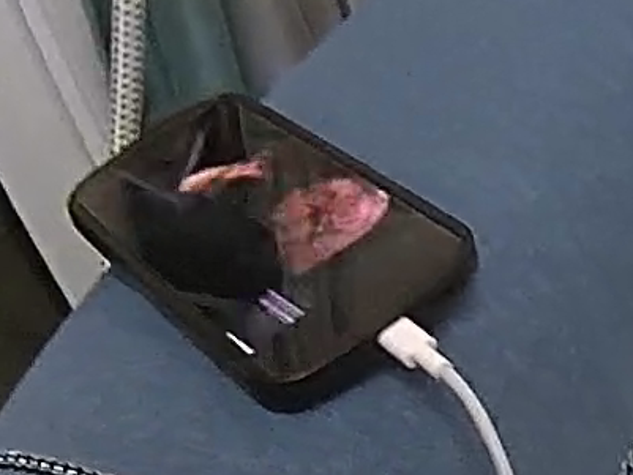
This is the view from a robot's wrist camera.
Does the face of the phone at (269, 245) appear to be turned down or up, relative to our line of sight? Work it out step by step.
Normal (right, down, forward): (-0.24, -0.77, -0.58)
Result: up
